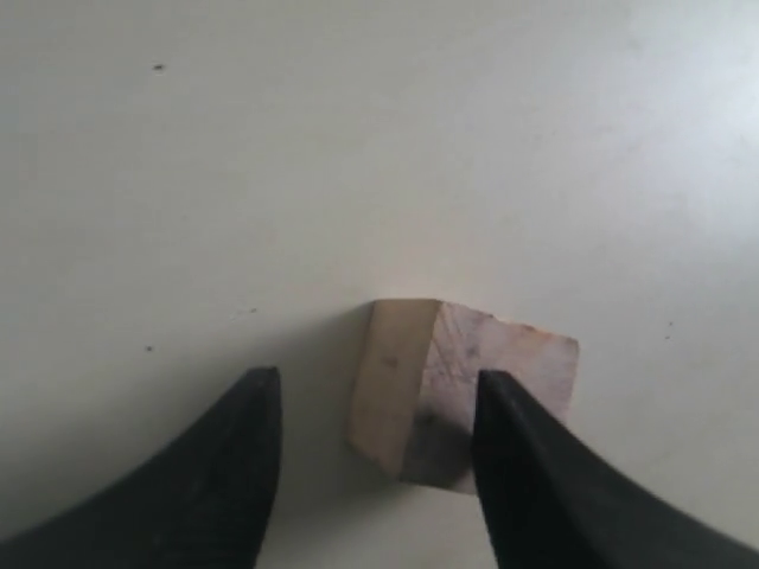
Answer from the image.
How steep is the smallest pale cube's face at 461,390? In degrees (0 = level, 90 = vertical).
1 deg

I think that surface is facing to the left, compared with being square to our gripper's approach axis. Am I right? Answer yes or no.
no

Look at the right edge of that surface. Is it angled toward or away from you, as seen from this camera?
away

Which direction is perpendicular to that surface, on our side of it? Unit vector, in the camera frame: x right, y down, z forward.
[0.39, -0.01, -0.92]

